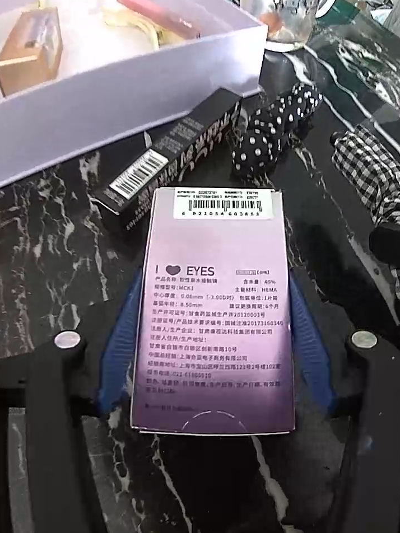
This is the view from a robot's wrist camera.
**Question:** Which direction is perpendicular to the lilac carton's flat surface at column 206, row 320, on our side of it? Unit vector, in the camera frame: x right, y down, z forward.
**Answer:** [0.00, -0.36, -0.93]

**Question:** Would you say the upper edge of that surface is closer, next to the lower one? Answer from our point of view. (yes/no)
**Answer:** No.

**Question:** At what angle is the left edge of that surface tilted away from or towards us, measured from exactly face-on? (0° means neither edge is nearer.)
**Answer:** 1° towards.

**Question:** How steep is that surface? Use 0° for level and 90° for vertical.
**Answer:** 4°.

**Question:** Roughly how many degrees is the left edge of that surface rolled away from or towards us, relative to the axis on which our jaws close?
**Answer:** 1° towards.

